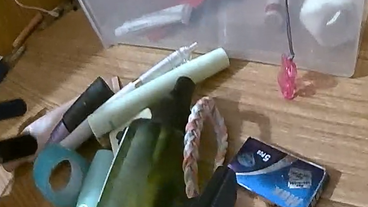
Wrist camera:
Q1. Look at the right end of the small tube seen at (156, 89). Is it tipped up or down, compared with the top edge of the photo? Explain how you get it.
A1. Ends: right (226, 53); left (90, 128)
Result: Up.

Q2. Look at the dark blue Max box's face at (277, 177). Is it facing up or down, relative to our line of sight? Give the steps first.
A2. Normal (right, down, forward): [-0.38, -0.65, -0.66]
Result: Up.

